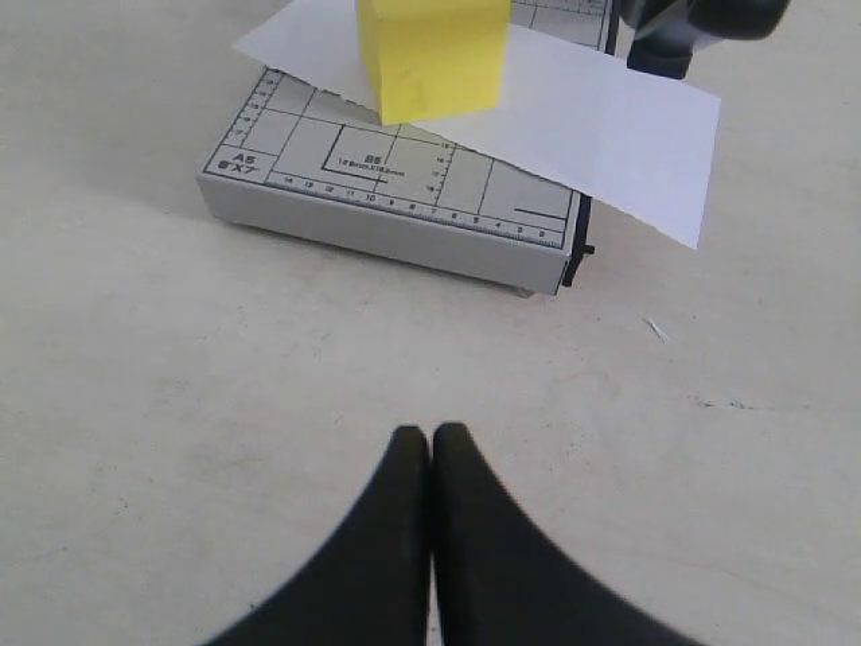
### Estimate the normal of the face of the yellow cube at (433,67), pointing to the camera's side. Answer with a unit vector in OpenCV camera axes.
(0.25, 0.83, -0.50)

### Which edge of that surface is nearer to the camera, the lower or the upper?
The upper edge

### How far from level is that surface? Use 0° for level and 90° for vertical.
89 degrees

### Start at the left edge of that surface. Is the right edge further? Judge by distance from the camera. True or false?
True

